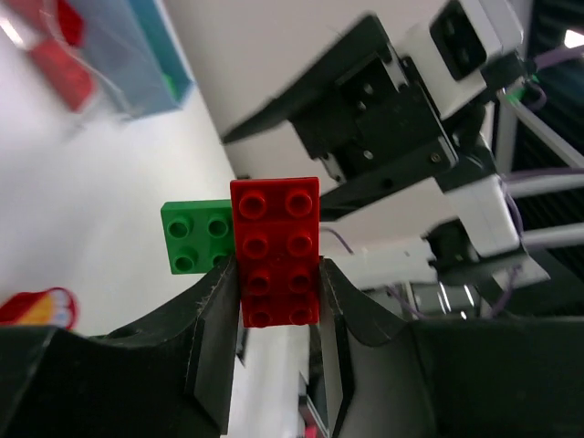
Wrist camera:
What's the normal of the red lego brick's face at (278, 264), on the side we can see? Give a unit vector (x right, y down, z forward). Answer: (0.07, 0.32, -0.94)
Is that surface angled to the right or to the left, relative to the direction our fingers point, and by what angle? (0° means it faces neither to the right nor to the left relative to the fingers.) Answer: Right by 5°.
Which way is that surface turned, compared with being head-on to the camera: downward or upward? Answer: Down.
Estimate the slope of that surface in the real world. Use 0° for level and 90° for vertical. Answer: 79°.
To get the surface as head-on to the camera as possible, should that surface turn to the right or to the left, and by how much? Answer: Turn it left by 2°.
